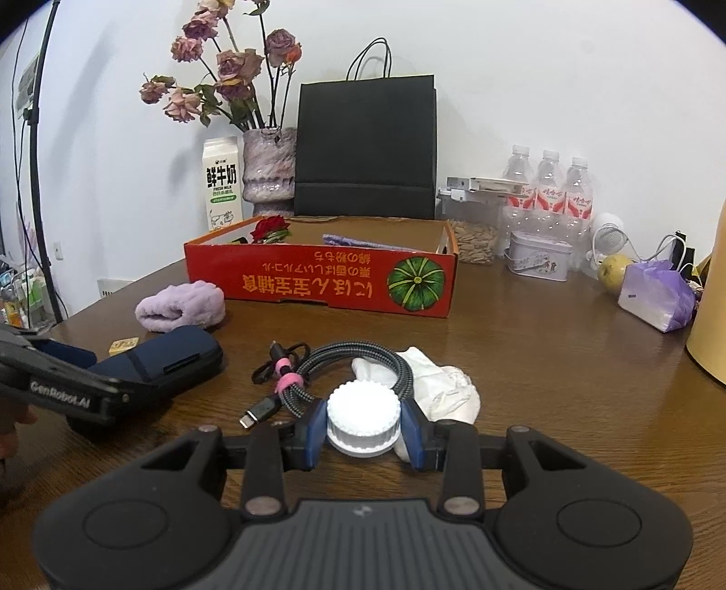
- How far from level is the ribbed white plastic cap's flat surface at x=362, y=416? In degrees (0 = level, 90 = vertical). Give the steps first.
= Normal (right, down, forward): x=-0.01, y=-0.87, z=-0.49
Up: x=0.01, y=-0.93, z=-0.36
Result: 8°
